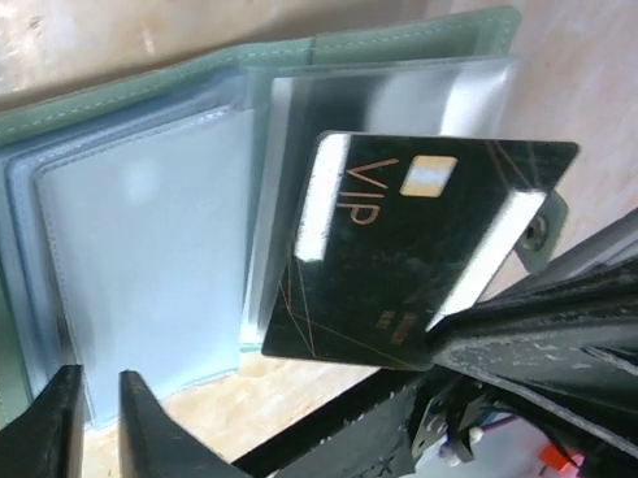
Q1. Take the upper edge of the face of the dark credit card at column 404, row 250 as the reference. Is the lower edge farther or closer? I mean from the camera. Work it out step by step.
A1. Normal (right, down, forward): [0.12, 0.65, -0.75]
Result: farther

